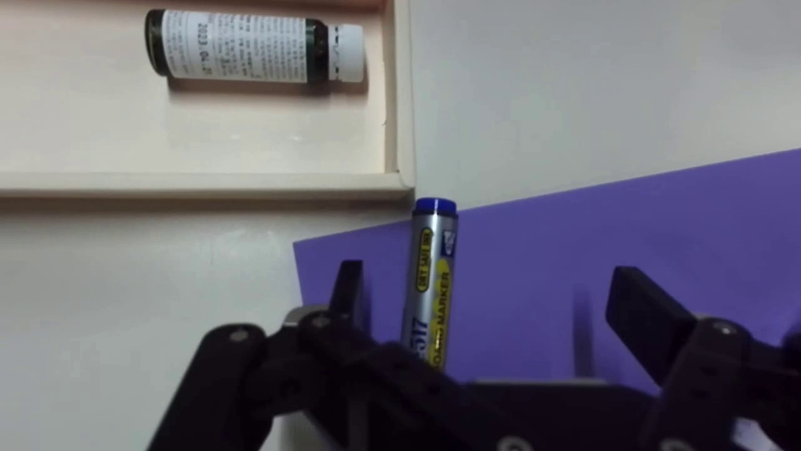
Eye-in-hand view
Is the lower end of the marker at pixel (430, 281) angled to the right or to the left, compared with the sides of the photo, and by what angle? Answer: Left by 6°
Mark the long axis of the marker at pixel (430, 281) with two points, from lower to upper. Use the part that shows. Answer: (421, 368) and (438, 198)
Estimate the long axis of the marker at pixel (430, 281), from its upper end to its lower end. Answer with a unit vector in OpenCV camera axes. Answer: x=-0.11, y=0.98, z=-0.16
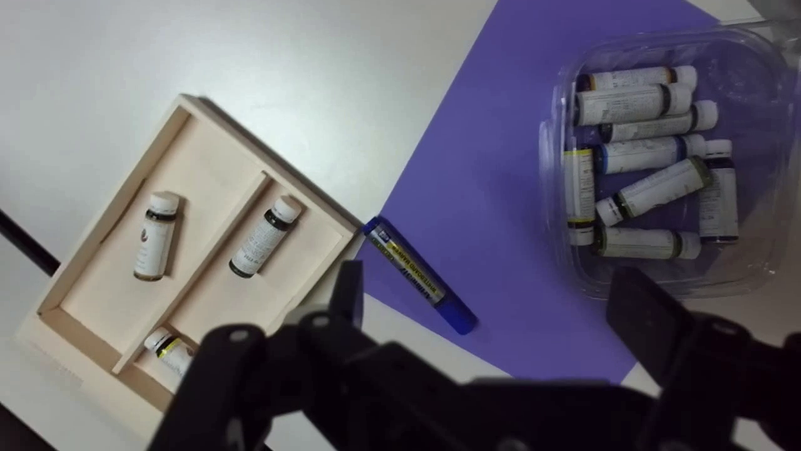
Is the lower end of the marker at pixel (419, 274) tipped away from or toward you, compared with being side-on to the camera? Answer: Away
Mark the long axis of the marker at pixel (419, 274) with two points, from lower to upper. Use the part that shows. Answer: (471, 330) and (370, 220)
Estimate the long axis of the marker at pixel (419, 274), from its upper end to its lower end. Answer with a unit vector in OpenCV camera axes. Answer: x=0.67, y=0.74, z=0.11
